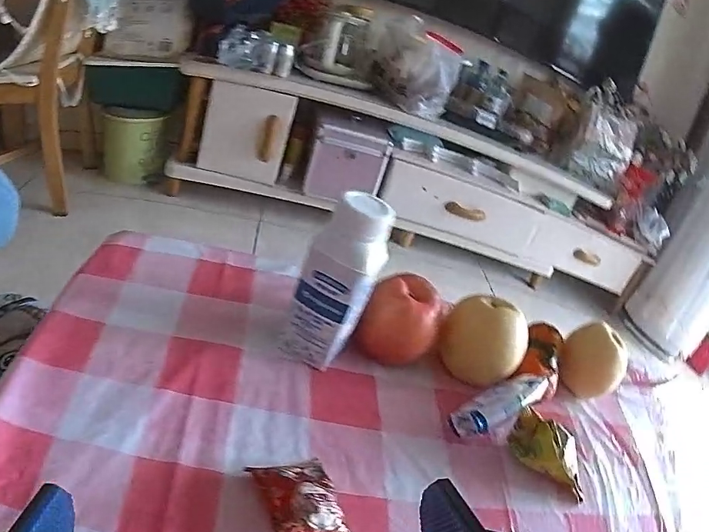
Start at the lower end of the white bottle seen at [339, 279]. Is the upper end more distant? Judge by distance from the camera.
No.
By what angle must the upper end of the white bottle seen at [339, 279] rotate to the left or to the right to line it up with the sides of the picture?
Turn it 22 degrees to the left.
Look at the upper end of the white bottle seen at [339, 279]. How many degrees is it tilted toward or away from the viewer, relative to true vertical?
6 degrees away from the viewer.
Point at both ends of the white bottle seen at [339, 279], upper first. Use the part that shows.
[372, 195] and [305, 363]
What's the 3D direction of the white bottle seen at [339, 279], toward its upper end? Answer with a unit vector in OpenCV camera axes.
x=0.35, y=-0.84, z=-0.41
